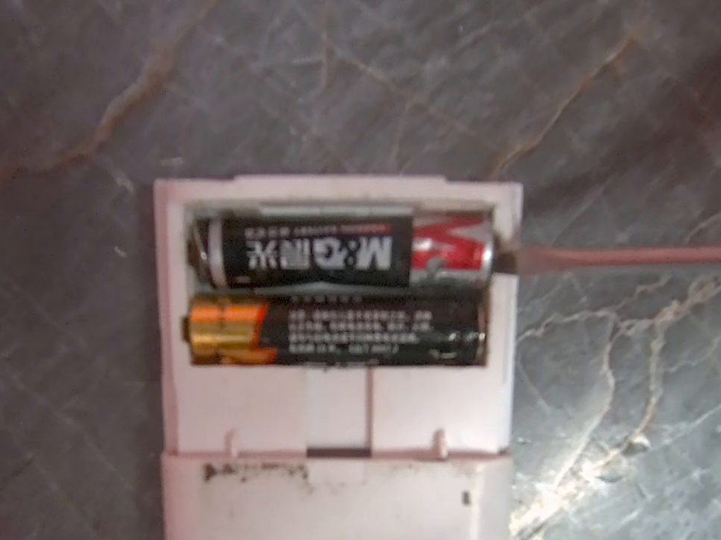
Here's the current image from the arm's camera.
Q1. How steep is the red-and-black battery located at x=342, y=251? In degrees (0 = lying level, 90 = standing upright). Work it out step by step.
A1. Ends: left x=190, y=251; right x=494, y=253
Axis, right to left (right, down, forward): (-1.00, -0.01, -0.03)
Up: (0.07, -0.17, -0.98)
Result: 3 degrees

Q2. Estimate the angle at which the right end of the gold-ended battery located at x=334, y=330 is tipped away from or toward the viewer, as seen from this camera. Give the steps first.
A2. Ends: right x=485, y=327; left x=183, y=334
Axis, left to right (right, down, forward): (1.00, -0.01, 0.05)
Result: 0 degrees

